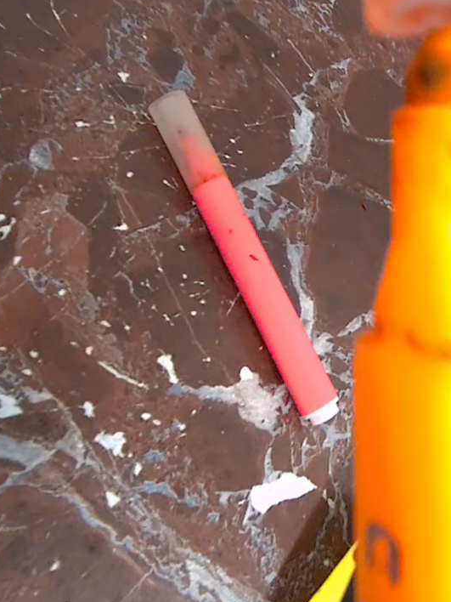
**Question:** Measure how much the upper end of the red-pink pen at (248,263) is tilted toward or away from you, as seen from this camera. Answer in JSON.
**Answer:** {"direction": "away", "degrees": 8}

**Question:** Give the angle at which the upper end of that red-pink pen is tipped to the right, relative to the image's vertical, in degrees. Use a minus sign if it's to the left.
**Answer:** -26

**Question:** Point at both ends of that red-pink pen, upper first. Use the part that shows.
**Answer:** (164,94) and (326,421)

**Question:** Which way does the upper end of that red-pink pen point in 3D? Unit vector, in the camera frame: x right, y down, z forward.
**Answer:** [-0.45, -0.89, 0.09]

